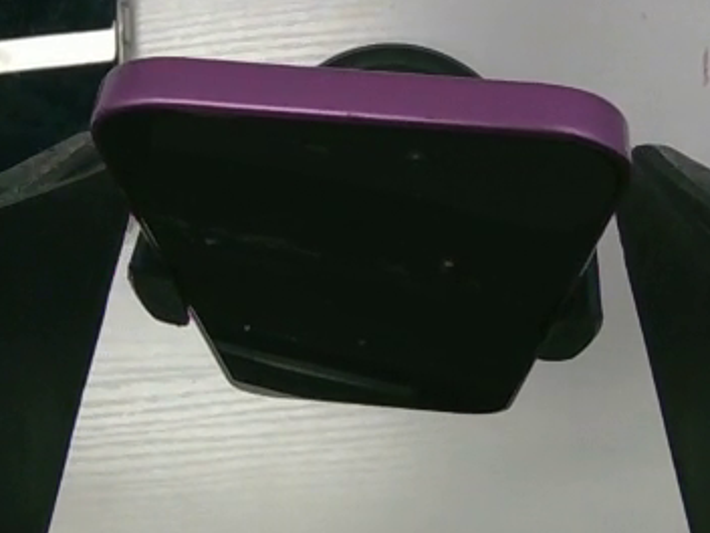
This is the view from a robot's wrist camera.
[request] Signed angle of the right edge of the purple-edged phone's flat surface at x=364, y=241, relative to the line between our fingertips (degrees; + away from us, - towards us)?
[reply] -4
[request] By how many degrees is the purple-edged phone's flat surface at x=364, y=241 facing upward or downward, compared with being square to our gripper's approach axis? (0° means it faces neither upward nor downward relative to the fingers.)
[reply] Downward by 1°
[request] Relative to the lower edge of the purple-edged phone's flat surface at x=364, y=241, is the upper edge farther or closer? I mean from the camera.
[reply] Closer
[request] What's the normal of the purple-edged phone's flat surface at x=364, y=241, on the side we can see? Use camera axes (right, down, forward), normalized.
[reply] (-0.09, 0.90, -0.42)
